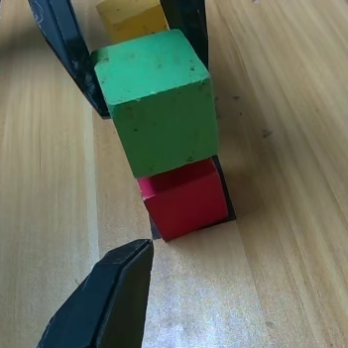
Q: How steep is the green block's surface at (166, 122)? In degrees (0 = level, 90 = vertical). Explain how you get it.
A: Normal (right, down, forward): [0.21, 0.62, -0.75]
Up: [-0.23, -0.65, -0.72]
Result: 85 degrees
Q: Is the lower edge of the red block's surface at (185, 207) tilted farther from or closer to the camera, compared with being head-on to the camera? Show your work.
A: Normal (right, down, forward): [0.25, 0.62, -0.75]
Result: Farther
